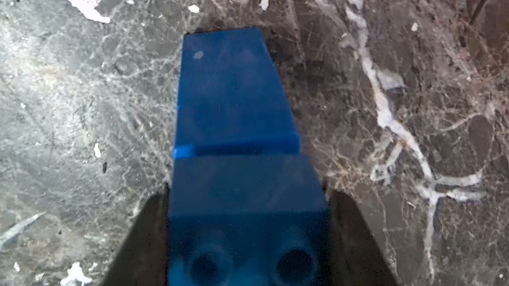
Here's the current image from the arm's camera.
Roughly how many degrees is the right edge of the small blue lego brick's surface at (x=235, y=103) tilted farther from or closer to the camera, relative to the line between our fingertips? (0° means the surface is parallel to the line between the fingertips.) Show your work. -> Normal (right, down, forward): [-0.02, -0.83, -0.56]
Line between the fingertips: [1.00, 0.00, 0.02]
Result: Closer by 2°
